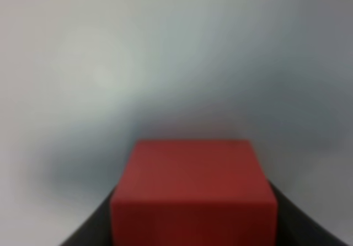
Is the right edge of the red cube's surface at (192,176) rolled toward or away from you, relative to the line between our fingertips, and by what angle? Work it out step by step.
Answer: Normal (right, down, forward): [-0.01, -0.92, -0.40]
Line between the fingertips: [1.00, -0.01, 0.00]
Result: 0°
